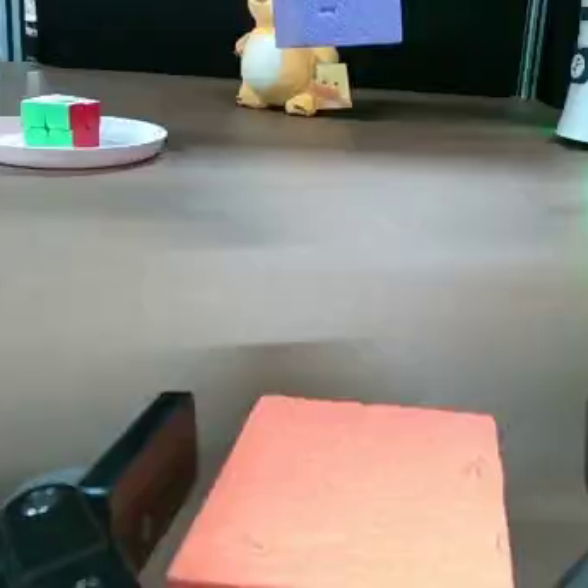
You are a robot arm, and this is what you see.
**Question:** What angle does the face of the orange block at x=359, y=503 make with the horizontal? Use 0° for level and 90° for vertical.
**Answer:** 2 degrees

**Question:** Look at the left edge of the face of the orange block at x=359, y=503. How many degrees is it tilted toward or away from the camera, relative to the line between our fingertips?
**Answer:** 4 degrees toward the camera

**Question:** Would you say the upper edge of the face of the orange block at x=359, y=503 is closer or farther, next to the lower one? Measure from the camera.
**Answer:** Farther

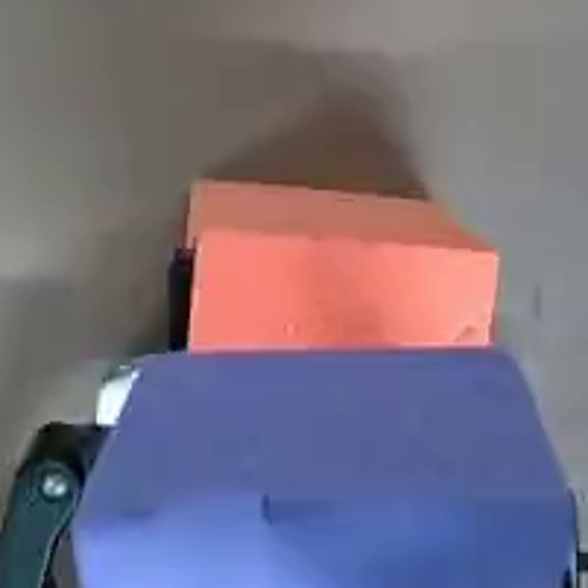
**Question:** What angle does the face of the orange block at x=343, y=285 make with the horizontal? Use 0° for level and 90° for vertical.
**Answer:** 8 degrees

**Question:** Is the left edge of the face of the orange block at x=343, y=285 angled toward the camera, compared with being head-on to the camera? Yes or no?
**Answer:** Yes

